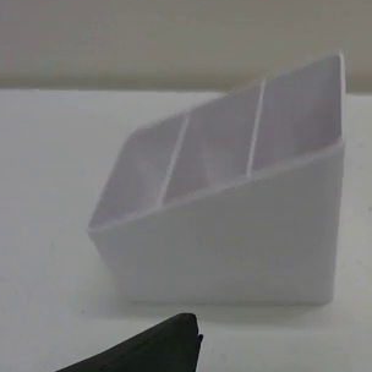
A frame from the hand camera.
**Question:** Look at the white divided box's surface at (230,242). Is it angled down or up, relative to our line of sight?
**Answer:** Down

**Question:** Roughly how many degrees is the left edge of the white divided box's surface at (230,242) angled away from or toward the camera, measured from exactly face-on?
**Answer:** 10° away

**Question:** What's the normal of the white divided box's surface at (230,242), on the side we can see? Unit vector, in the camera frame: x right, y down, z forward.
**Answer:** [-0.19, 0.67, -0.71]

